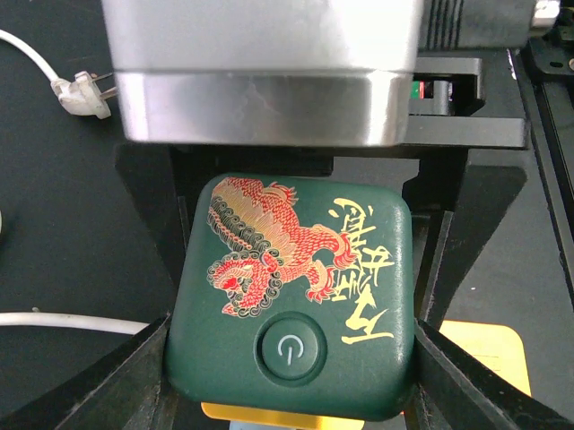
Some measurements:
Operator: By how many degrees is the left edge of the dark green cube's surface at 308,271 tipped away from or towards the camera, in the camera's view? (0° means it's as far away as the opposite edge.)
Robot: Towards by 4°.
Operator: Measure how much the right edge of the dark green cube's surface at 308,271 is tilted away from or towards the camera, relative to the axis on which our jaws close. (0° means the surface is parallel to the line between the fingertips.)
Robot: Away by 1°.
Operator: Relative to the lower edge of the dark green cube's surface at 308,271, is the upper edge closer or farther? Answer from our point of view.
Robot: Farther.
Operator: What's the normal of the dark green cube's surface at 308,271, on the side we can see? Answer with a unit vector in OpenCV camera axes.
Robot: (0.00, -0.36, -0.93)
